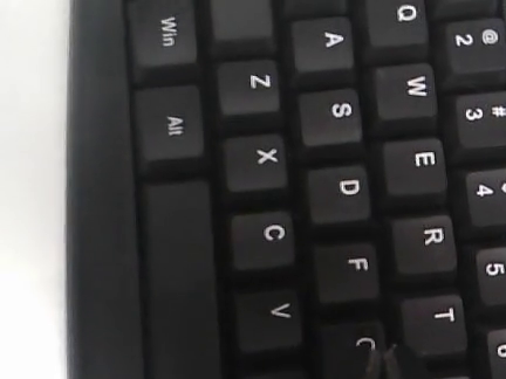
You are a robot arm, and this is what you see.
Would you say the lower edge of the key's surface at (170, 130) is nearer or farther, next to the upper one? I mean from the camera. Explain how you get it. Normal (right, down, forward): (-0.25, -0.24, -0.94)
Result: Nearer.
